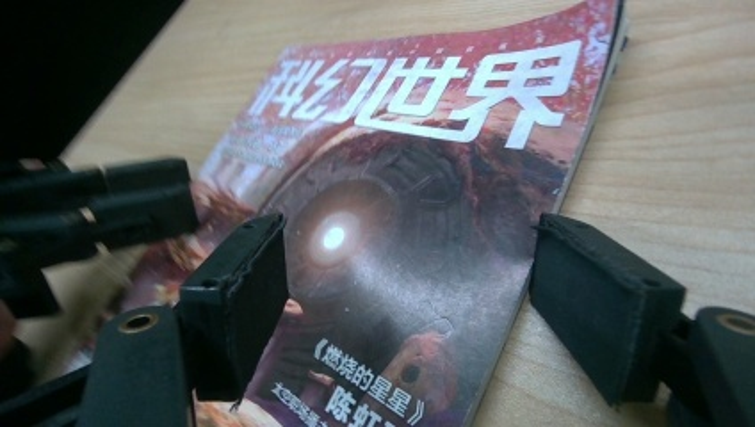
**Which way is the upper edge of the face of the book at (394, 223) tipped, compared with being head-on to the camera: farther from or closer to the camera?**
Farther.

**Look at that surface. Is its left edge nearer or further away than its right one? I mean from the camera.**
Further away.

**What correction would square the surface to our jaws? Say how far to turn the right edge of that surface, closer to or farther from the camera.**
Turn it farther from the camera by 29°.

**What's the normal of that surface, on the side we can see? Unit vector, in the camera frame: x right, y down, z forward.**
x=-0.48, y=-0.47, z=-0.74

